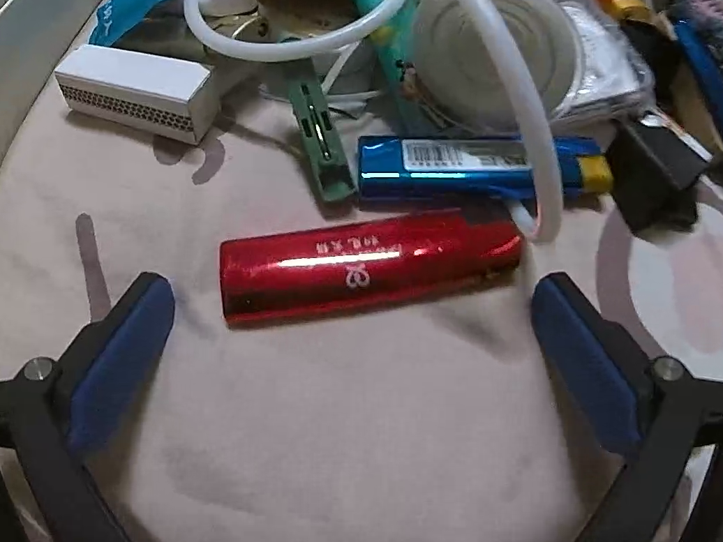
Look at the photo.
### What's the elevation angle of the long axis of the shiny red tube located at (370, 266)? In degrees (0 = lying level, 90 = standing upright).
1°

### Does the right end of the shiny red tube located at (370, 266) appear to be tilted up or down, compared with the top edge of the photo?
up

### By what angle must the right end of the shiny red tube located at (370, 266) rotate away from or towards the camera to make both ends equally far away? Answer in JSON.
{"turn": "towards", "degrees": 11}

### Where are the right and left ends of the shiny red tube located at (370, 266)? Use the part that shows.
(519, 235) and (218, 286)

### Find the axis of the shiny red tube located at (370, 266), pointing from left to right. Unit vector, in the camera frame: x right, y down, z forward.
x=0.98, y=-0.16, z=0.15

